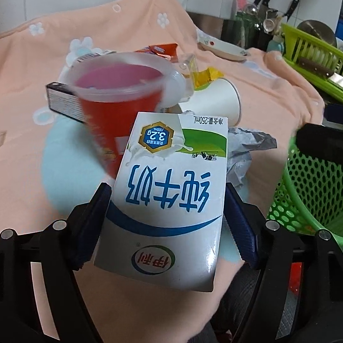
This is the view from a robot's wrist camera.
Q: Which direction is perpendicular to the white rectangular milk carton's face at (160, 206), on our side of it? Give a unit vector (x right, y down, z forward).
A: [-0.10, -0.38, -0.92]
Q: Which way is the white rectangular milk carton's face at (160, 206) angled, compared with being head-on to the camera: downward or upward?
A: upward
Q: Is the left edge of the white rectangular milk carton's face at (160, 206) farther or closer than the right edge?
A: farther
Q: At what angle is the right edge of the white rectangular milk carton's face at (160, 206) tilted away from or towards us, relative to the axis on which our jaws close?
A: 8° towards us
